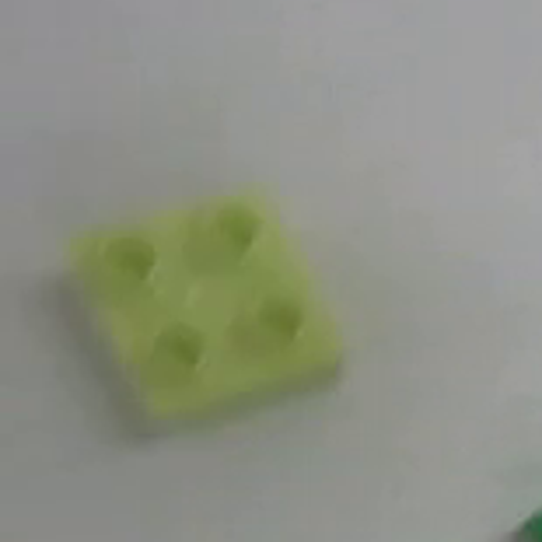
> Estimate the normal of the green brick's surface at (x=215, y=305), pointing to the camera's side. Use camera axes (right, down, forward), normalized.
(-0.06, -0.25, -0.97)
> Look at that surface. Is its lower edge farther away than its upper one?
No
